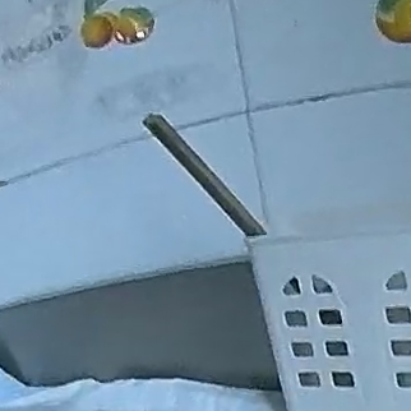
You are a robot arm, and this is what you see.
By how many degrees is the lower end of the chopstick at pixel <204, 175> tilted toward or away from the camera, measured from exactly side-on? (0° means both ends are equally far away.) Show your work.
Ends: lower <260, 237>; upper <147, 114>
Axis, upper to lower (right, down, forward): (0.64, 0.73, 0.24)
Result: 13 degrees away.
